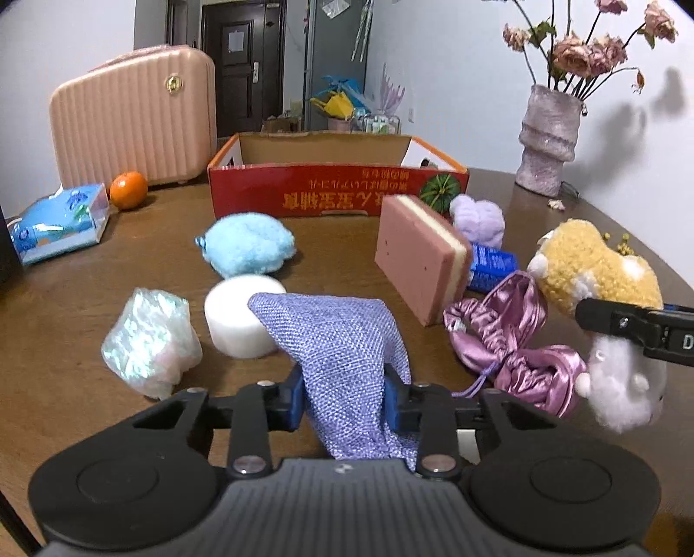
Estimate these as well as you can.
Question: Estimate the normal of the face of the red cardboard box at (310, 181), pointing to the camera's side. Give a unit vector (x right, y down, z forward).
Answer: x=0.16, y=0.62, z=-0.77

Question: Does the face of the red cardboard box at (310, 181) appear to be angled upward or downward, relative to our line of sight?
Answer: down

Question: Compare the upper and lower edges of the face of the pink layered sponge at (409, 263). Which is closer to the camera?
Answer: upper

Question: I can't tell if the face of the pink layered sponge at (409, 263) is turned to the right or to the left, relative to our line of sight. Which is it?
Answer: left

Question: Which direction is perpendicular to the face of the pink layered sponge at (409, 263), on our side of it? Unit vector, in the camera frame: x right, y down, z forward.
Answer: x=-0.93, y=0.15, z=-0.34

